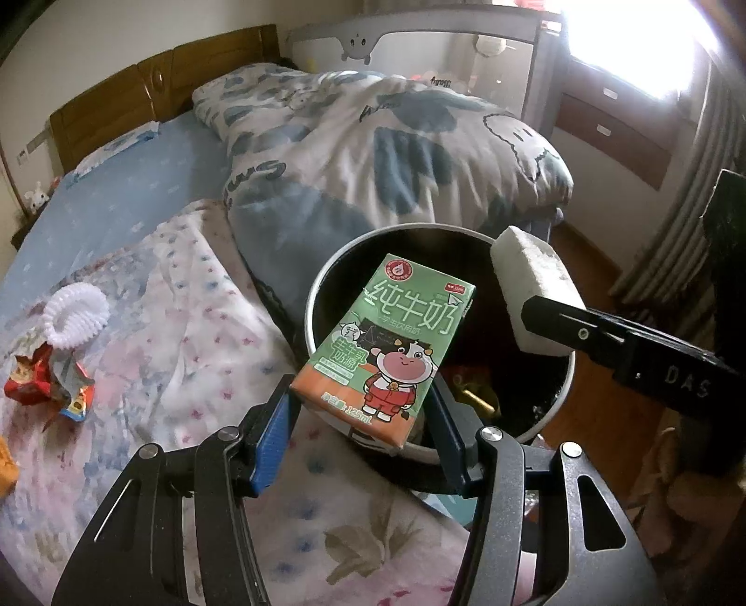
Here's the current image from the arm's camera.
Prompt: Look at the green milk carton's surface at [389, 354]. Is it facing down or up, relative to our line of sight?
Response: Up

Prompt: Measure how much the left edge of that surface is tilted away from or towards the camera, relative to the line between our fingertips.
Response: Away from the camera by 3 degrees

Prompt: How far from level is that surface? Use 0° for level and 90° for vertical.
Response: 1 degree

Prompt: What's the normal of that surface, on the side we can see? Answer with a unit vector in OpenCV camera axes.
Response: [0.00, -0.63, -0.77]

